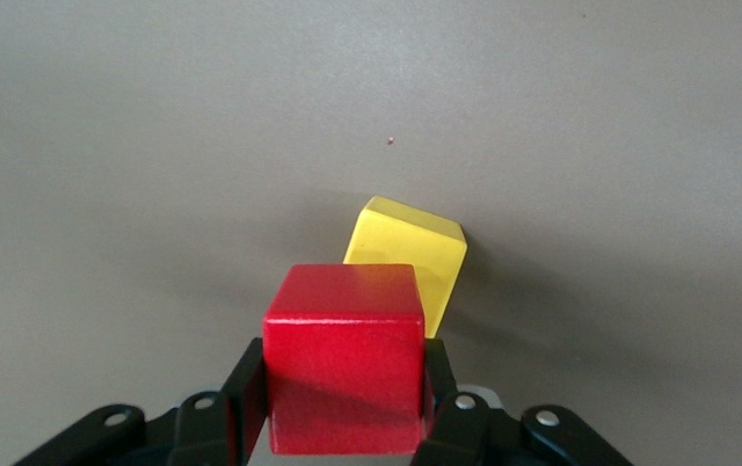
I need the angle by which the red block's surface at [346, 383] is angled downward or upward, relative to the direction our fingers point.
4° down.
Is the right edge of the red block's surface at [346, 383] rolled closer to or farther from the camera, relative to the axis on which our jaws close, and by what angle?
0°.
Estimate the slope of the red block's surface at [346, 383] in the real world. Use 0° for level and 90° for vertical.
6°.
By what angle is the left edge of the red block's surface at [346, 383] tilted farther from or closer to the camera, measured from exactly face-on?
4° farther.
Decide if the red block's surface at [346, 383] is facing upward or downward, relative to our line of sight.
Down.
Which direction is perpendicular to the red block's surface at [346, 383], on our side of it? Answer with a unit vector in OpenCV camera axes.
(-0.01, 0.24, -0.97)
